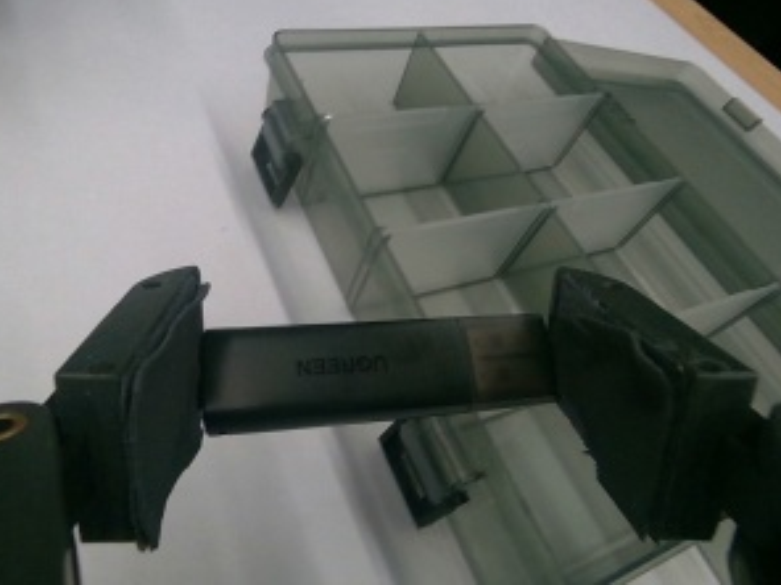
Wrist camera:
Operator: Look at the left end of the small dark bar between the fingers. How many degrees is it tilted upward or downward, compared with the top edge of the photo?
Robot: 5° down
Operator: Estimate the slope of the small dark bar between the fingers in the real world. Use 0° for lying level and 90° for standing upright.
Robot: 12°
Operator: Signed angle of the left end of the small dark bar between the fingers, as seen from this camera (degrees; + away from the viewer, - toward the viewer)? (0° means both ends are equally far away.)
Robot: -7
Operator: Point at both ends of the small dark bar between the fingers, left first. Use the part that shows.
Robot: 203,386 and 553,357
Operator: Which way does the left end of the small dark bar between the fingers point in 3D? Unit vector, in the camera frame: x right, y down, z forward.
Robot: (-0.99, 0.08, -0.15)
